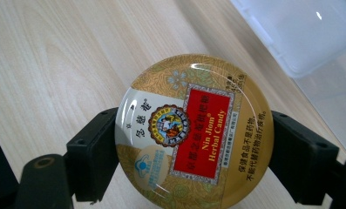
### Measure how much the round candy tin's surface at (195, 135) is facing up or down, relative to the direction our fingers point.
19° up.

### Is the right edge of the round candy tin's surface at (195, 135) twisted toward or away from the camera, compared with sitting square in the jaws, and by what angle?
1° toward.

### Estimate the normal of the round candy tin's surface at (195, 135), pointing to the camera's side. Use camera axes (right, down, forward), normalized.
[0.00, -0.03, -1.00]

